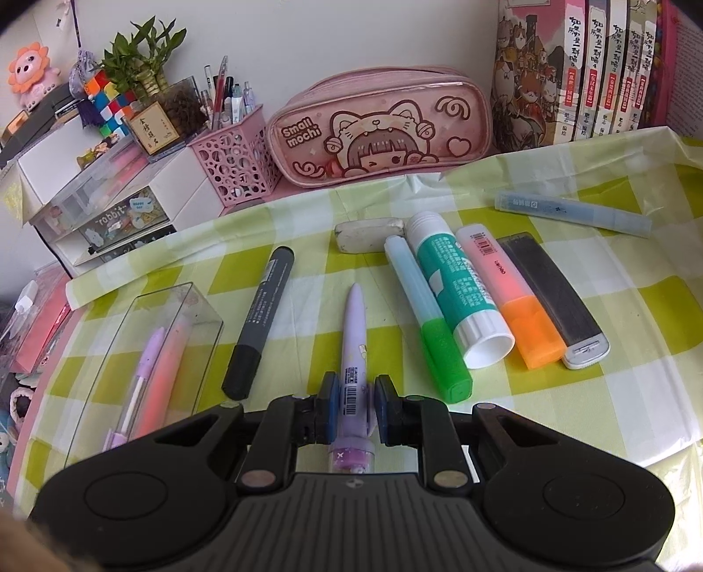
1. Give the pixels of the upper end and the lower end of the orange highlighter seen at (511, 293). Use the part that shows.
(466, 224) and (551, 364)
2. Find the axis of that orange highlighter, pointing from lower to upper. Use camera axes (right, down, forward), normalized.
[-0.14, -0.68, 0.72]
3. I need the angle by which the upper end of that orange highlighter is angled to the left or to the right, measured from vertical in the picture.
31 degrees to the left
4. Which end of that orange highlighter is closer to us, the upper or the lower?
the lower end
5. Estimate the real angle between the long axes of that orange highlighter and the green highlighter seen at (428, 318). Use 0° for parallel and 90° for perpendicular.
1 degree
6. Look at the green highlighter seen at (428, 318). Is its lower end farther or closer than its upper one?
closer
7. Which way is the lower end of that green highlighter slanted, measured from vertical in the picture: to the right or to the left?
to the right
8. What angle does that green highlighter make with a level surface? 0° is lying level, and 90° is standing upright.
0 degrees
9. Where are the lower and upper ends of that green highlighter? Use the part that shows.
(461, 401) and (392, 235)
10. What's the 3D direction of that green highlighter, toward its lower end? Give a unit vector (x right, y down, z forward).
[0.16, 0.67, -0.72]
